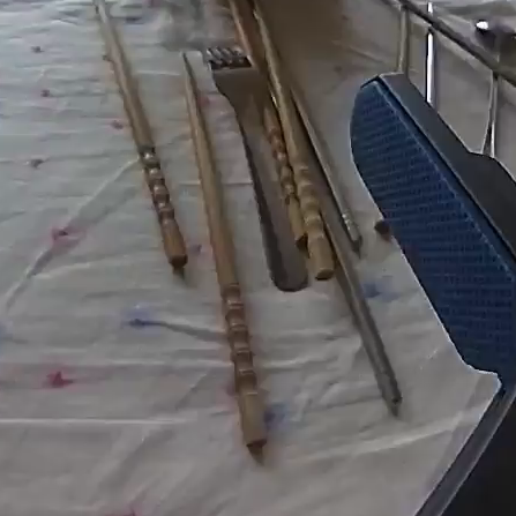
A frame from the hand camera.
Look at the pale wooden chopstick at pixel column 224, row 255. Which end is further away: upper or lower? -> upper
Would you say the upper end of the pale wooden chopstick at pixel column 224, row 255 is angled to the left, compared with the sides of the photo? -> yes
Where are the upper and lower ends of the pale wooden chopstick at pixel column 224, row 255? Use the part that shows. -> column 183, row 54 and column 258, row 453
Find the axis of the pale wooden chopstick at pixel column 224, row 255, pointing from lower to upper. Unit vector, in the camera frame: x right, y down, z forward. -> [-0.19, -0.77, 0.61]
